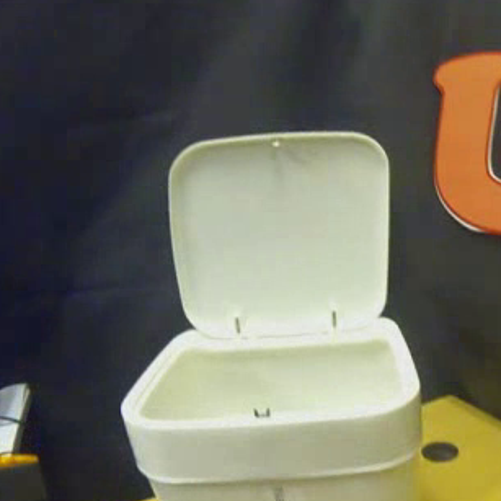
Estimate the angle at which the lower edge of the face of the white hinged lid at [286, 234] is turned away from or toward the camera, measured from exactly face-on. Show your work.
Normal (right, down, forward): x=-0.14, y=0.17, z=-0.97
Result: 8° away from the camera.
